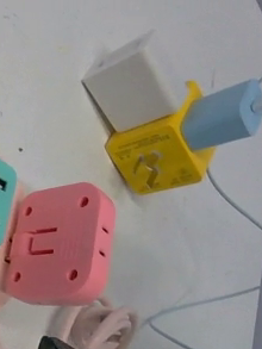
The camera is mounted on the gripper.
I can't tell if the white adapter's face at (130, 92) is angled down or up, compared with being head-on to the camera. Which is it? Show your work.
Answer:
Normal (right, down, forward): x=-0.32, y=0.61, z=-0.73
Result: down
